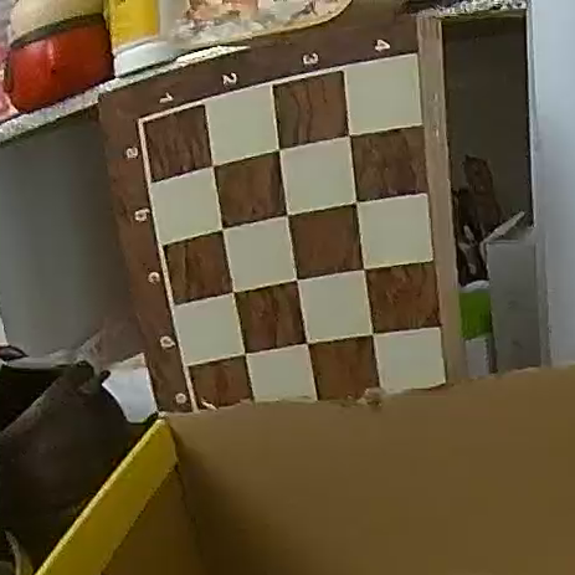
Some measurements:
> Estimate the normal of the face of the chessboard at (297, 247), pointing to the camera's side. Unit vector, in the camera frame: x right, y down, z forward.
(-0.33, 0.23, -0.91)
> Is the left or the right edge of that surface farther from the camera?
the left edge
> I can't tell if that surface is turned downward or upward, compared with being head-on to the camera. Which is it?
downward
